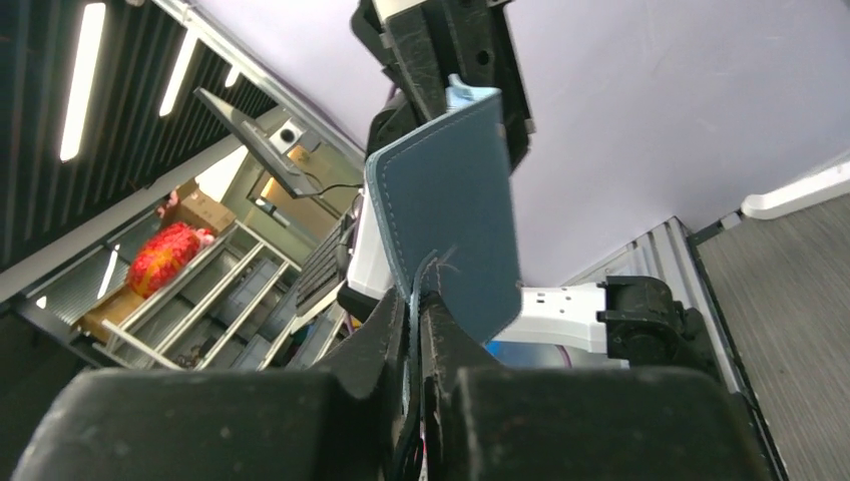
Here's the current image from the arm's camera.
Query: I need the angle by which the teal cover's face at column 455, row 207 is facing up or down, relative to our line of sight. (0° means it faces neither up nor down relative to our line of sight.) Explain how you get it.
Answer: Normal (right, down, forward): x=0.65, y=0.14, z=-0.75
Result: down by 7 deg
